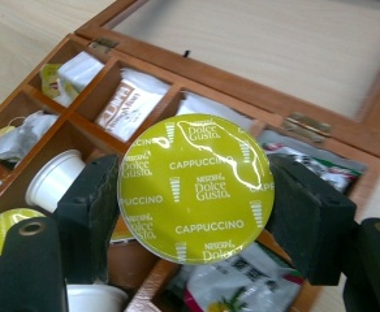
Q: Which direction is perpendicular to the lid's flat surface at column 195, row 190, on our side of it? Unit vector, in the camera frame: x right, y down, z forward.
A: x=-0.02, y=-0.15, z=-0.99
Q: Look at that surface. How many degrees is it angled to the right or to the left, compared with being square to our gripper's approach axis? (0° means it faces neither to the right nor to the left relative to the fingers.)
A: 7° left.
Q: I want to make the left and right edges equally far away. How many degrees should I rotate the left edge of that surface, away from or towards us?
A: 0°.
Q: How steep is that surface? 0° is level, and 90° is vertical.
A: 18°.
